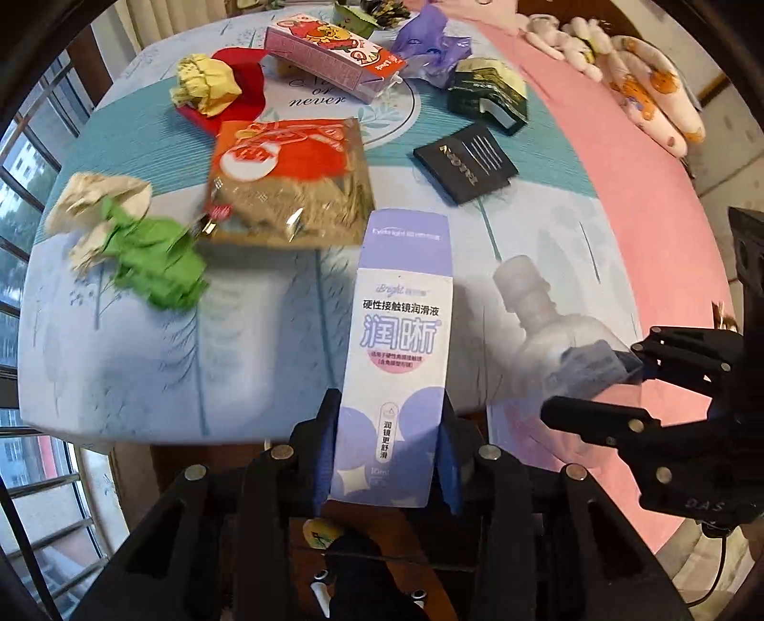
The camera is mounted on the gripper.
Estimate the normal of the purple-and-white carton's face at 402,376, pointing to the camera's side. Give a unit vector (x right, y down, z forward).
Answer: x=0.02, y=-0.14, z=-0.99
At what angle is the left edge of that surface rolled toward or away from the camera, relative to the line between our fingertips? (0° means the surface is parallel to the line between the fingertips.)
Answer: 0 degrees
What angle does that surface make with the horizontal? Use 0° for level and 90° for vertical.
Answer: 10 degrees
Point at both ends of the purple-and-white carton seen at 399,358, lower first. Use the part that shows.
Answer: 381,506 and 413,210
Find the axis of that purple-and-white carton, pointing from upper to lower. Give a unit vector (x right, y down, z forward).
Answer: x=-0.11, y=0.98, z=-0.15
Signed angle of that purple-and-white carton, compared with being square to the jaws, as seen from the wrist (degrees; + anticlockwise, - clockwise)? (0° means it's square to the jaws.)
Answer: -6
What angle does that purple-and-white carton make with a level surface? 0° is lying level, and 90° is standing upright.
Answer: 7 degrees
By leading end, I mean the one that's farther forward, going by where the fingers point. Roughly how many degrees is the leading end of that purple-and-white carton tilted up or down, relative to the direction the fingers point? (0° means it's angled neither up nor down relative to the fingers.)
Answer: 68 degrees up
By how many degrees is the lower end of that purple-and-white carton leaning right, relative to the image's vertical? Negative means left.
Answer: -6
